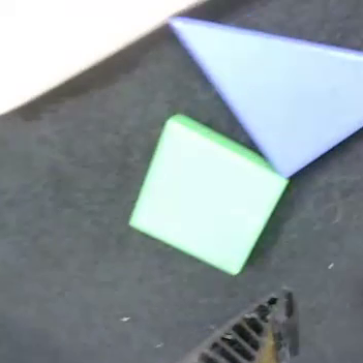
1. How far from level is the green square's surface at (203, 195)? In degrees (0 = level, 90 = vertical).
1°
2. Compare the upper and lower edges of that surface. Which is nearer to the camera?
upper
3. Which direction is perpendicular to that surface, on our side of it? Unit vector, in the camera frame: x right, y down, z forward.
[-0.29, 0.35, -0.89]
